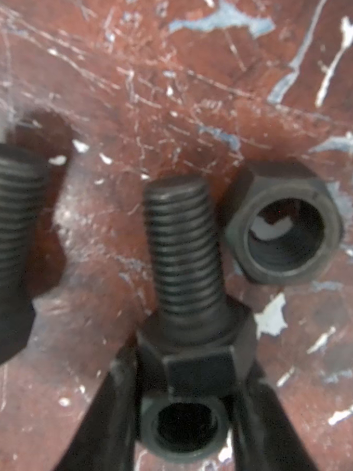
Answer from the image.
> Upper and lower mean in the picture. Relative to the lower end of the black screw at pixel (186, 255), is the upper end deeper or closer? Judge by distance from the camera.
closer
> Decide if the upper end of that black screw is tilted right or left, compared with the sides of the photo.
left
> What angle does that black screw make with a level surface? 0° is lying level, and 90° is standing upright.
9 degrees
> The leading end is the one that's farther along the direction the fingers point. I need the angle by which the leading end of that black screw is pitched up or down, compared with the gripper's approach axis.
71 degrees up
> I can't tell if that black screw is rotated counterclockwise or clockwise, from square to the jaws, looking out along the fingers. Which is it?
counterclockwise
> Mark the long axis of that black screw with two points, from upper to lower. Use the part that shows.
(175, 176) and (199, 343)
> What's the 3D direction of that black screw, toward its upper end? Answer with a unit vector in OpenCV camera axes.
(-0.15, -0.94, -0.32)
